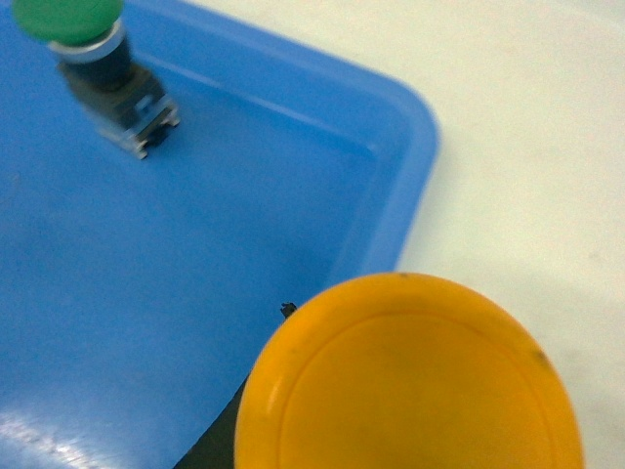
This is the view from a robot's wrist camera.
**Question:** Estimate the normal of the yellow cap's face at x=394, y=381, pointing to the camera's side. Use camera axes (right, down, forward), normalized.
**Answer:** x=-0.01, y=-0.50, z=-0.87

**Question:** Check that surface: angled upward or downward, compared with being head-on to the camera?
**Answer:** up

